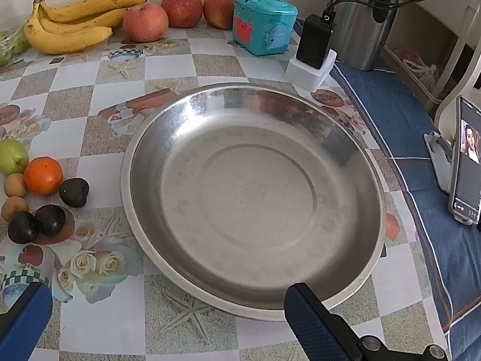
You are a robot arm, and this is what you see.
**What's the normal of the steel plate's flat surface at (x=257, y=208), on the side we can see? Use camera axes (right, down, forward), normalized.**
x=0.18, y=-0.57, z=-0.80

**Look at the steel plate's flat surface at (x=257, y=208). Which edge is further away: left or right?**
the right edge

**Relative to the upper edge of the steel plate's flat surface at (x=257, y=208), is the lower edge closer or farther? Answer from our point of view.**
closer

